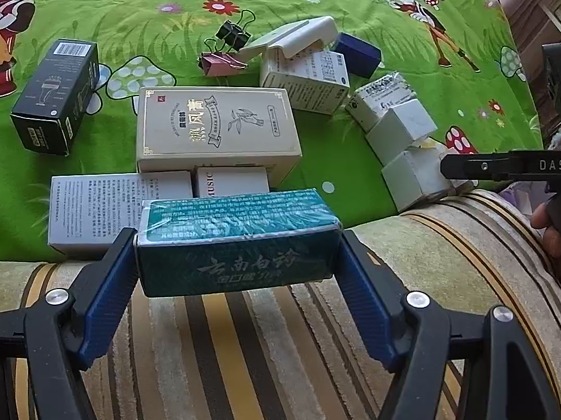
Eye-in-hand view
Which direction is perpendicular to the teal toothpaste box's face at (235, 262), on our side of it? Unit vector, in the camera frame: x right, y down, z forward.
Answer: [0.25, 0.46, -0.85]
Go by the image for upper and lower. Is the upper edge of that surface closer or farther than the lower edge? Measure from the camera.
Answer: closer
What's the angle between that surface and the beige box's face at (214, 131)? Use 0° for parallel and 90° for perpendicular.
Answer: 46 degrees
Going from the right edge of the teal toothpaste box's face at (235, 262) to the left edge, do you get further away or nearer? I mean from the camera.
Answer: nearer
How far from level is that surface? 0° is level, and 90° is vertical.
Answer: 48 degrees
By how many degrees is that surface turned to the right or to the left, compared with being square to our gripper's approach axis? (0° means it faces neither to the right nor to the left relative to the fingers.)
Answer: 7 degrees right
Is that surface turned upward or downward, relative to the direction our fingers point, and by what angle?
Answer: 2 degrees down
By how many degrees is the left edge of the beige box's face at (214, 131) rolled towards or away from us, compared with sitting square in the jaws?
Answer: 10 degrees towards
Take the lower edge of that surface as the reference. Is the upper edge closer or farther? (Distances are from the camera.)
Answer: farther
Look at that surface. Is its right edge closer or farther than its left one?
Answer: farther
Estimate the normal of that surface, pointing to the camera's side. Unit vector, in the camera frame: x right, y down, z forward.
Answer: [0.31, -0.30, -0.90]
